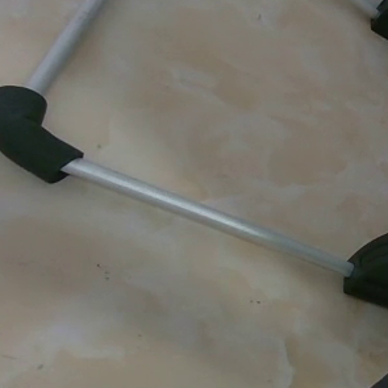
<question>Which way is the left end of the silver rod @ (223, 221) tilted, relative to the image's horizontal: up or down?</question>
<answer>up</answer>
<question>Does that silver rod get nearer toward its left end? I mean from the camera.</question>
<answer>yes</answer>
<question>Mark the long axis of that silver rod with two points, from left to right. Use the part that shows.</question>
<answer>(66, 163) and (353, 270)</answer>
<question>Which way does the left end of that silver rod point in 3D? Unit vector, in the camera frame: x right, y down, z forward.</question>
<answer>(-0.92, -0.38, -0.10)</answer>
